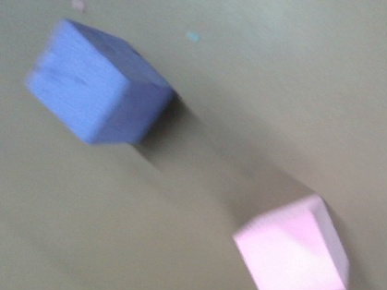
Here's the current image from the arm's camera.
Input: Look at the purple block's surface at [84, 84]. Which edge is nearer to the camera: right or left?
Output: right
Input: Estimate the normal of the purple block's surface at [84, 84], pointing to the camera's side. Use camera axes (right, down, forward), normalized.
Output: (-0.39, 0.05, -0.92)
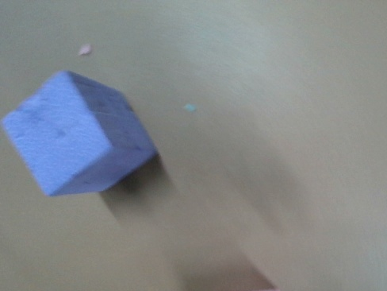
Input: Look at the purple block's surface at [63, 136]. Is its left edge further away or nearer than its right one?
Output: further away
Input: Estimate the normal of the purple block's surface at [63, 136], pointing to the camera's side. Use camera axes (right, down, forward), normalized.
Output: (-0.30, -0.08, -0.95)
